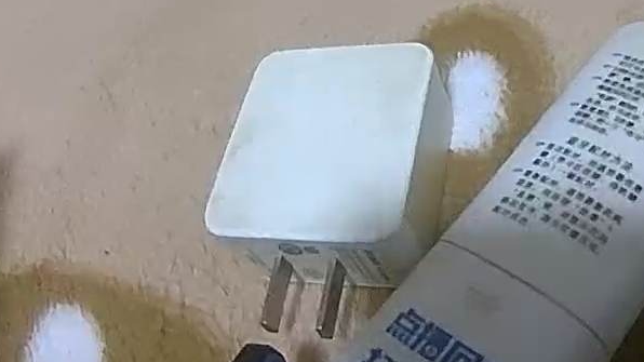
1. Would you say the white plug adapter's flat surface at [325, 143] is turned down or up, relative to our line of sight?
up
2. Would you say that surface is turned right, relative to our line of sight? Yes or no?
no
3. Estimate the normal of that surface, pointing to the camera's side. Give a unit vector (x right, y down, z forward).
[-0.33, -0.51, -0.80]
